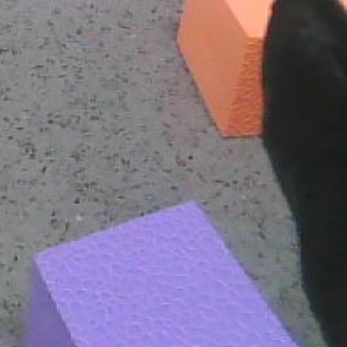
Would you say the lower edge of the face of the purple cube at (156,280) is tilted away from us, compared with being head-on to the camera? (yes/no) No.
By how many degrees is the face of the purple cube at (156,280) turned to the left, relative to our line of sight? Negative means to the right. -11
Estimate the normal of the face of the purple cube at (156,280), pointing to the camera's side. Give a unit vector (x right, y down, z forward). x=0.16, y=-0.64, z=-0.75
